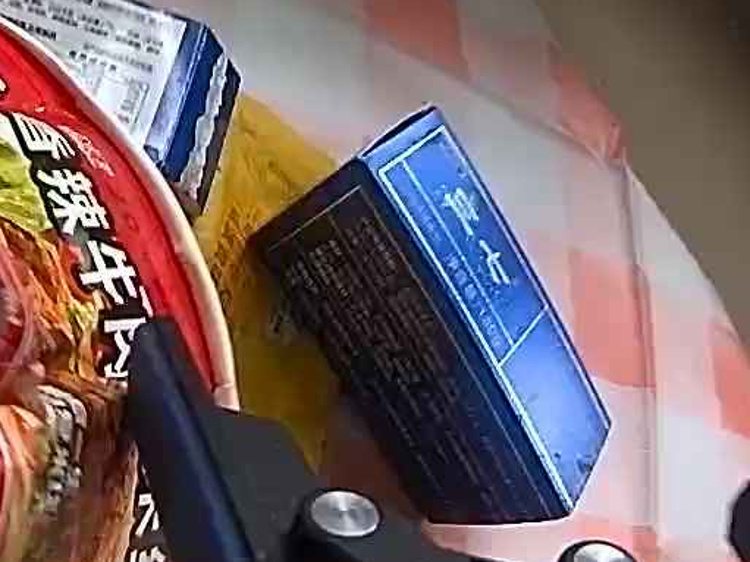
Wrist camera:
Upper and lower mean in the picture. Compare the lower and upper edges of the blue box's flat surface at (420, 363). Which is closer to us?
Upper
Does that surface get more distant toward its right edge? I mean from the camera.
No
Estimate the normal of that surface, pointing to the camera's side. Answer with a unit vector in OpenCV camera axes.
[-0.58, 0.46, -0.67]
